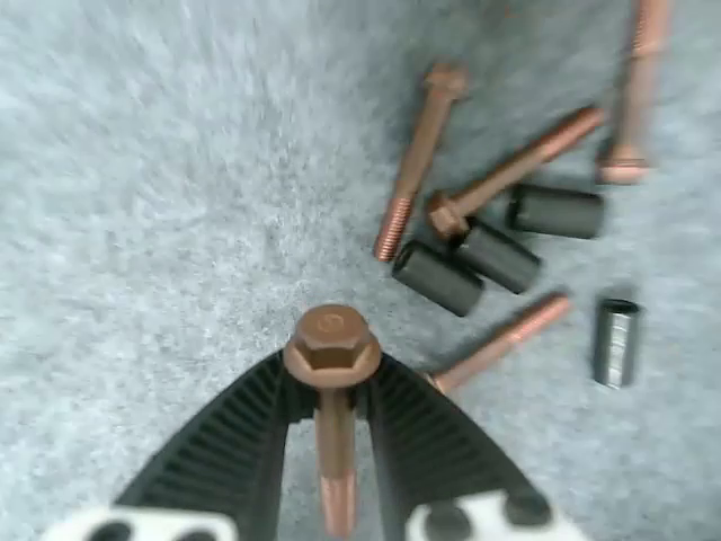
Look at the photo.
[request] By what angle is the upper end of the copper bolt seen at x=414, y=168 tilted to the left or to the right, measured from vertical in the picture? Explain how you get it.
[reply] Ends: upper x=451, y=66; lower x=380, y=260
Result: 20 deg right.
